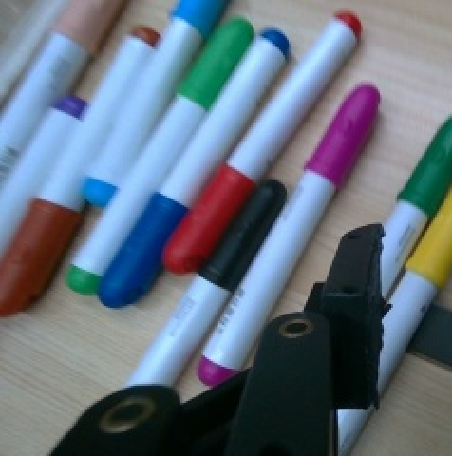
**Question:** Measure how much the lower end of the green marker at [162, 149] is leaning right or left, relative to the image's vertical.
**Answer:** 32 deg left.

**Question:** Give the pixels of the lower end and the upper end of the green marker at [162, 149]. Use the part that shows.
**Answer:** [74, 290] and [244, 19]

